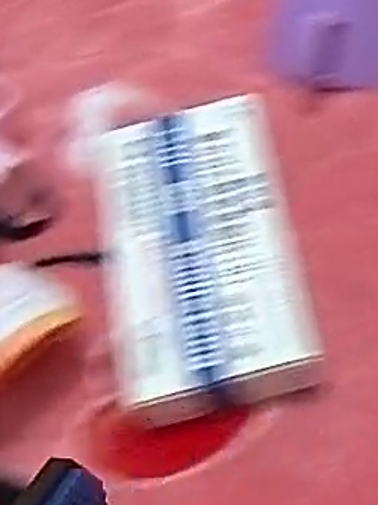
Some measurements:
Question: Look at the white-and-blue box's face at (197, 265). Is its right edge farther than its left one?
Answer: no

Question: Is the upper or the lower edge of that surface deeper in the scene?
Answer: upper

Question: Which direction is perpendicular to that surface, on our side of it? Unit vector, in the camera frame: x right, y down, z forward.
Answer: (-0.25, -0.56, -0.79)

